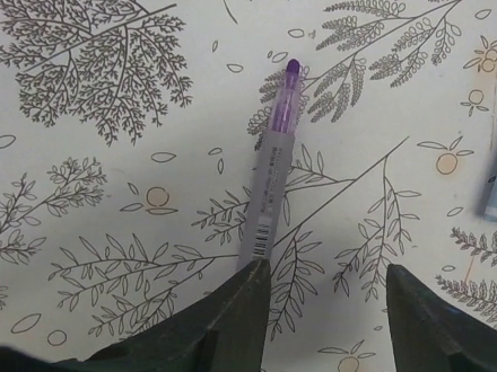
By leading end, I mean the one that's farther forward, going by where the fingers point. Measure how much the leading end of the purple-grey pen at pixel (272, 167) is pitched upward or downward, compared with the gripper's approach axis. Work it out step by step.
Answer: Ends: upper (295, 59); lower (250, 271)
Axis, lower to upper (right, down, forward): x=0.21, y=-0.98, z=-0.07
Fingers: x=0.13, y=-0.72, z=0.68
Result: 46° up
